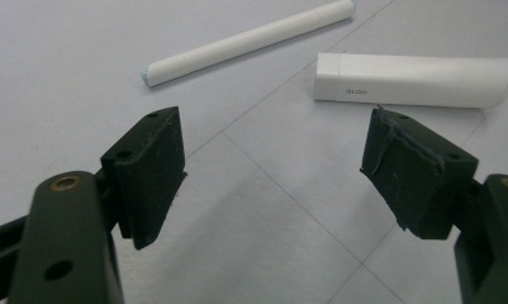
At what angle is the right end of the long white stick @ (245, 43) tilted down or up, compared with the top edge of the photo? up by 18°
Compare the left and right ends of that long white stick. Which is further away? right
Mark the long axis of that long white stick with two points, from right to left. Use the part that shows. (354, 8) and (142, 77)
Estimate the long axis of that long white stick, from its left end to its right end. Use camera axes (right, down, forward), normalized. (0.93, -0.35, 0.10)
